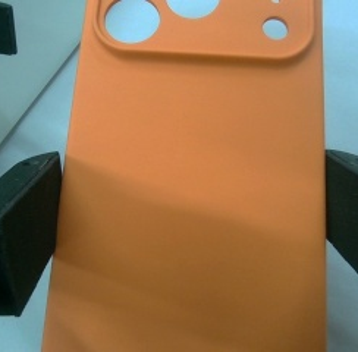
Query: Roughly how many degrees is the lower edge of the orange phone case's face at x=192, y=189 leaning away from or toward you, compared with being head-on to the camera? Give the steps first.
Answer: Normal (right, down, forward): x=-0.01, y=-0.10, z=-0.99
Result: 3 degrees toward me
